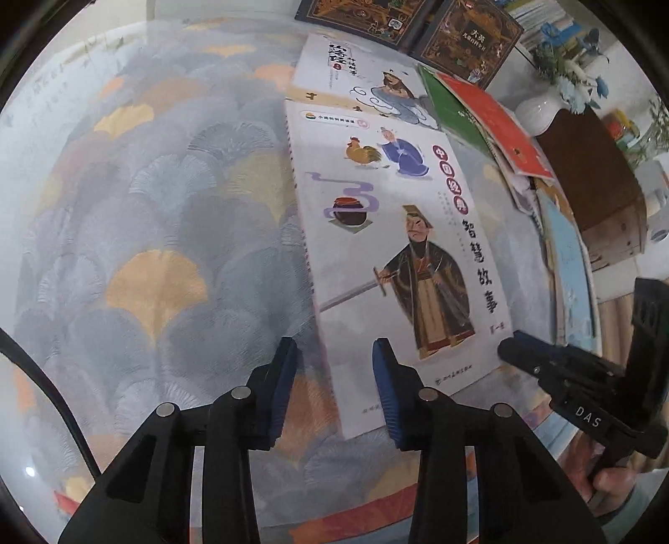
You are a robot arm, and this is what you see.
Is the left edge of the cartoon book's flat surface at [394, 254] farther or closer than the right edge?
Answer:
Closer.
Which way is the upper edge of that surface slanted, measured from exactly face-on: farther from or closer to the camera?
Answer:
Farther.
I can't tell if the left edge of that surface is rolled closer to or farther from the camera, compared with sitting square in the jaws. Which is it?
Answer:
Closer.
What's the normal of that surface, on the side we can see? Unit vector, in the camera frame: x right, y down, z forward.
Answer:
(0.33, -0.30, -0.90)
